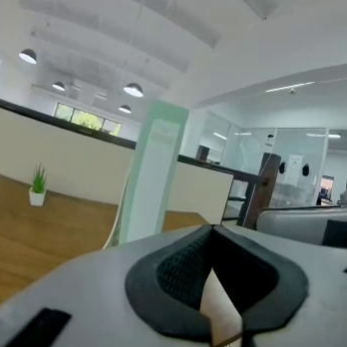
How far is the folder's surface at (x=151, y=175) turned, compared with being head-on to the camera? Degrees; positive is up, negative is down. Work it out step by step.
Normal (right, down, forward): (0.02, 0.07, -1.00)
Result: -5
